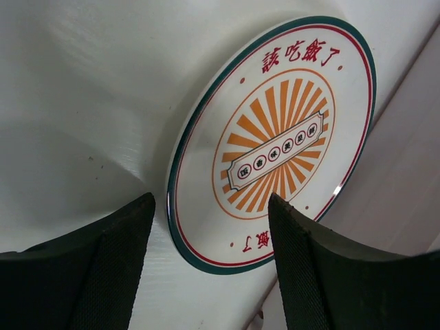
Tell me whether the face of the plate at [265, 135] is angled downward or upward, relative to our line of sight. downward
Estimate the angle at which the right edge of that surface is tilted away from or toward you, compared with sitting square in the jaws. 33 deg away from me
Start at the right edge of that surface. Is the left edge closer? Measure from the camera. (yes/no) yes
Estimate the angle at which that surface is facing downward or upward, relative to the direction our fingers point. 18 deg upward
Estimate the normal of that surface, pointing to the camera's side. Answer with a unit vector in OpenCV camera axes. [0.53, 0.45, -0.72]
